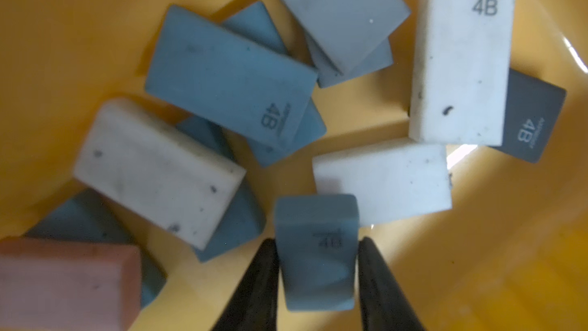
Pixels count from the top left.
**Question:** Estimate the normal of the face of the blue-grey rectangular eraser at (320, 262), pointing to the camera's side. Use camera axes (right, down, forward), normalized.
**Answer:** x=0.00, y=0.53, z=-0.85

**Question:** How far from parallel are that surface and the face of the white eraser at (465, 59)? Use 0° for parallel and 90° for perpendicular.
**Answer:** 12 deg.

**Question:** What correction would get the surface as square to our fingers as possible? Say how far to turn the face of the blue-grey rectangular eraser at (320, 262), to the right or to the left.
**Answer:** Turn it 5 deg left.

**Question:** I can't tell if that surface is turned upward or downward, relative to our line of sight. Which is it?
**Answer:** Down.

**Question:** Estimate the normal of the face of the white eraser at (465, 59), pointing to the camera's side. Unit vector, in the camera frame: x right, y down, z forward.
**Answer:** x=-0.09, y=0.36, z=-0.93

